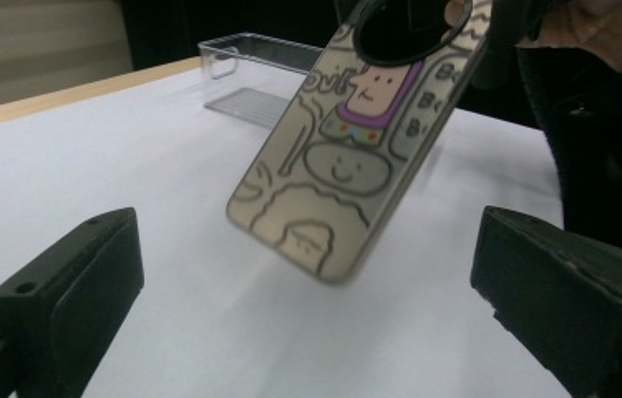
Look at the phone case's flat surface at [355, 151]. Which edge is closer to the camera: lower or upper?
the lower edge

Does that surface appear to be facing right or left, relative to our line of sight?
left

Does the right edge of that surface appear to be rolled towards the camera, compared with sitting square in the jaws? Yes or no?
yes

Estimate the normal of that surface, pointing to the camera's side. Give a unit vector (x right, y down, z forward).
[-0.41, -0.31, -0.86]

